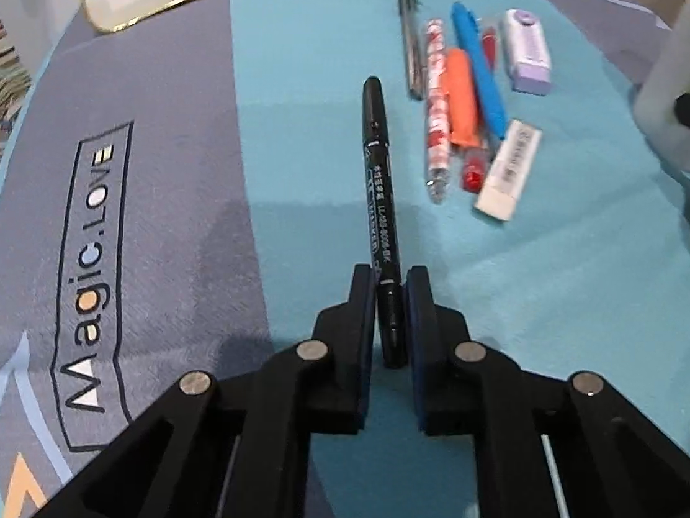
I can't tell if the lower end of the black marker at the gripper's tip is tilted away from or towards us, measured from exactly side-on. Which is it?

towards us

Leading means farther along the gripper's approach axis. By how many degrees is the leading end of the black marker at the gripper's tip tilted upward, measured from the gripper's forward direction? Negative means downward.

40

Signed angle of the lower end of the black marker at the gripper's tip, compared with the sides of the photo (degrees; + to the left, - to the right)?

-5

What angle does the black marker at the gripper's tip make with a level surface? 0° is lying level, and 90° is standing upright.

1 degree

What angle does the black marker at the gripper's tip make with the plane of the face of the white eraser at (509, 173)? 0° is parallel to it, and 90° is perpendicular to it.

4 degrees

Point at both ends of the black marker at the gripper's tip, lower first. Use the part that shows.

(396, 369) and (371, 76)

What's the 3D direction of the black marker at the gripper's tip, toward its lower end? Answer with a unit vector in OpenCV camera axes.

x=0.03, y=0.92, z=-0.40

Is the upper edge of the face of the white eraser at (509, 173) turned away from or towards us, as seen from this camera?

away from us

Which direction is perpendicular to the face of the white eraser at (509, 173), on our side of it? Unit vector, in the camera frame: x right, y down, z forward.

x=-0.02, y=-0.34, z=-0.94

